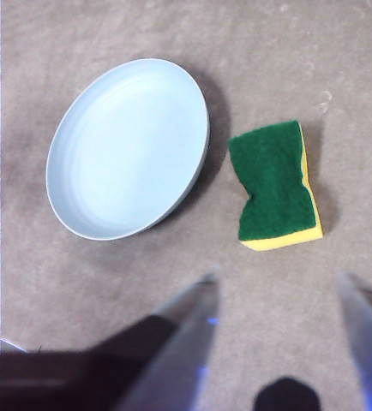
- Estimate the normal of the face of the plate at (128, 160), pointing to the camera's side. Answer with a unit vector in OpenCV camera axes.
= (-0.54, -0.26, -0.80)
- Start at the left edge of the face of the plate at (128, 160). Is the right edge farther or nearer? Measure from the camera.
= nearer
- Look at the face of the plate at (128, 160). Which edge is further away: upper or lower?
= upper
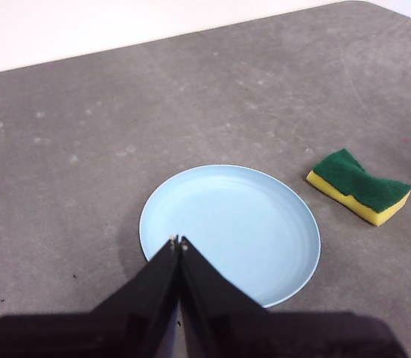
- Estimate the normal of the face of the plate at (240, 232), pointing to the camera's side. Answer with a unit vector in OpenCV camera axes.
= (0.02, -0.71, -0.71)
